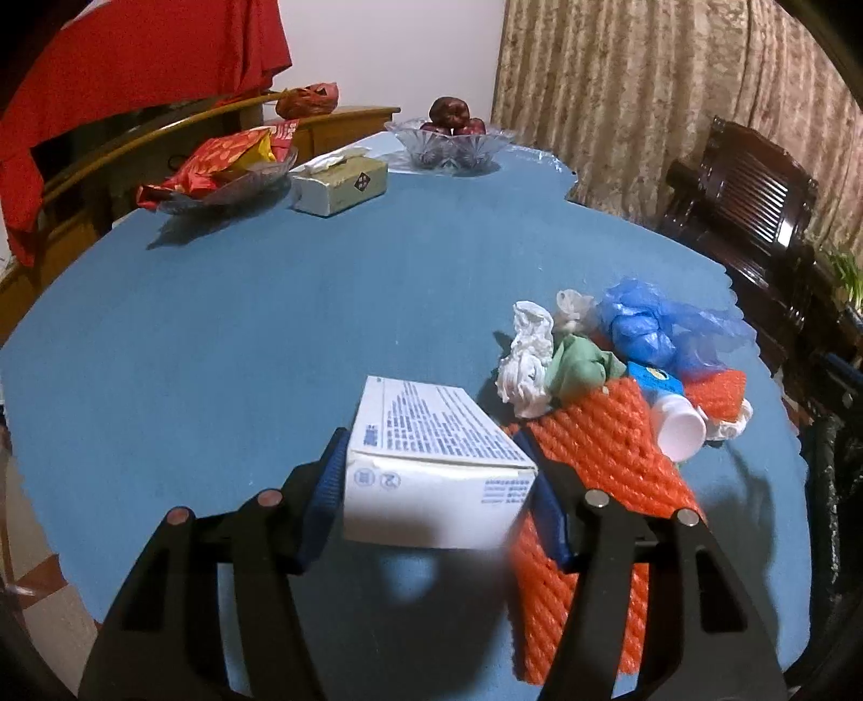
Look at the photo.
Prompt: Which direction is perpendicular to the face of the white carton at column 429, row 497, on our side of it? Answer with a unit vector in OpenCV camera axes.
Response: x=0.07, y=0.12, z=-0.99

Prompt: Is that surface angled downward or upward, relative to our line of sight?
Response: Downward

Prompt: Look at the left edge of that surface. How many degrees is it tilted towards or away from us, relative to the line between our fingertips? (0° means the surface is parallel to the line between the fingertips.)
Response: Towards us by 4 deg

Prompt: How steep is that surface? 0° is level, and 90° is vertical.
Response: 51 deg

